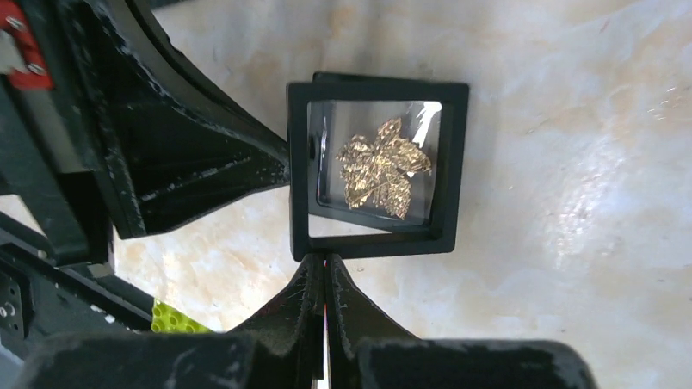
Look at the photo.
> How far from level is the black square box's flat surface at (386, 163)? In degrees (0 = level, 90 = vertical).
2°
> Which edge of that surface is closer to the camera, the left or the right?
The right edge
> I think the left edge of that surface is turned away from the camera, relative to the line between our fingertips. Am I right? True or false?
True
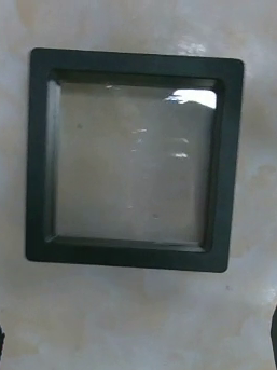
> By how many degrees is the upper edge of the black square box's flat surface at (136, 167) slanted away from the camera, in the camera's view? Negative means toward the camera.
0
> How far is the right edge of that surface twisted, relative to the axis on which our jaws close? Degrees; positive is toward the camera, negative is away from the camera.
1
